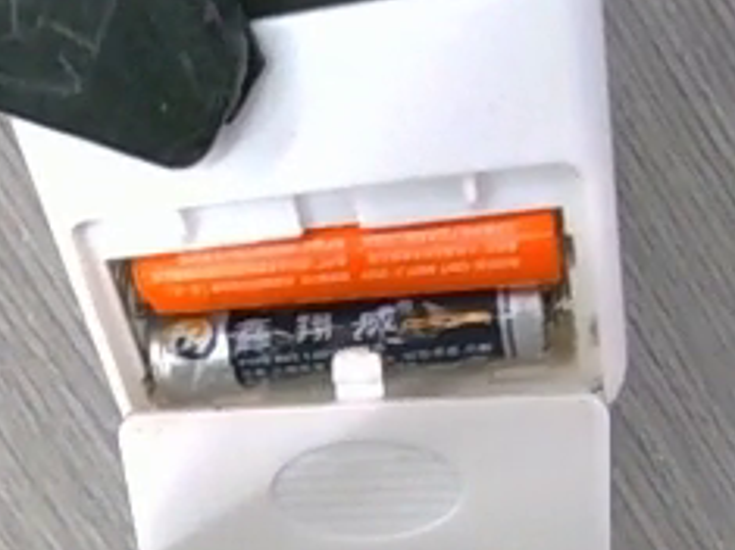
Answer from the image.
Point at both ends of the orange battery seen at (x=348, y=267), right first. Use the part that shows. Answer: (x=560, y=245) and (x=133, y=289)
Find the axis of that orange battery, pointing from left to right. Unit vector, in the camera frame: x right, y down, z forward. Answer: x=0.99, y=-0.10, z=-0.14
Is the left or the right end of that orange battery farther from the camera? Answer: Left
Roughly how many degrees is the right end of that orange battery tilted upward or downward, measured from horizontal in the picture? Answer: 6 degrees up
